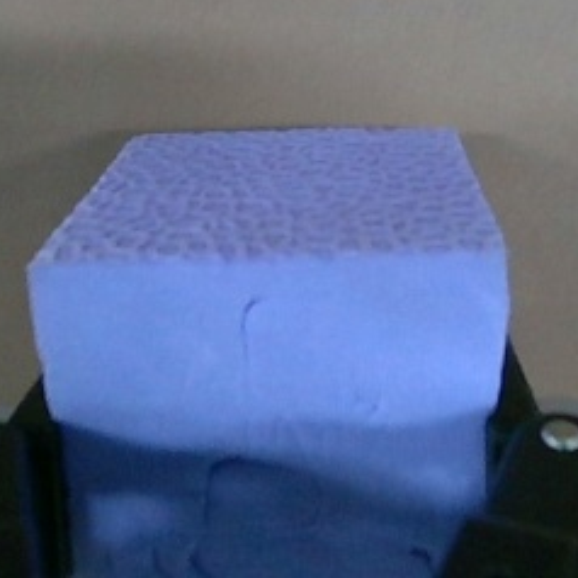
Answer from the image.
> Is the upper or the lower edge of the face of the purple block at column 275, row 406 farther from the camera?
lower
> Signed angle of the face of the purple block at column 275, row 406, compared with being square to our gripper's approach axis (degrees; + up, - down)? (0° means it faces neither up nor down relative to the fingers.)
0
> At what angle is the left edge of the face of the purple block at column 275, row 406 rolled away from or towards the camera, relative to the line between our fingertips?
0 degrees
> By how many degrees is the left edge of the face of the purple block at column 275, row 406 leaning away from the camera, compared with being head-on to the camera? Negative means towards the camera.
4
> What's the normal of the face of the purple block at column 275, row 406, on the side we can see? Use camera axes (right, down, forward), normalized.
x=-0.05, y=0.41, z=-0.91
